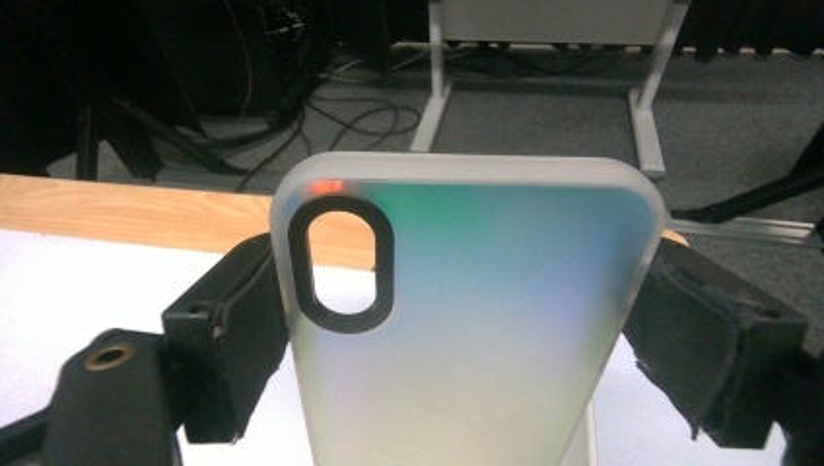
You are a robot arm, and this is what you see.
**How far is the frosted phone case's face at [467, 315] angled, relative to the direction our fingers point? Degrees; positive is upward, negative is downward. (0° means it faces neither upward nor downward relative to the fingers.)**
-12

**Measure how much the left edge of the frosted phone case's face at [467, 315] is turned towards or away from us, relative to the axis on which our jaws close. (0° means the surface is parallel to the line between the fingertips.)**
1° towards

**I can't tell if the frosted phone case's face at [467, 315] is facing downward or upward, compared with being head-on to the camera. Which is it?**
down

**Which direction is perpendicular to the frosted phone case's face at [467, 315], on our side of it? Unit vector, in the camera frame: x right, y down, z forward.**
(0.02, 0.49, -0.87)

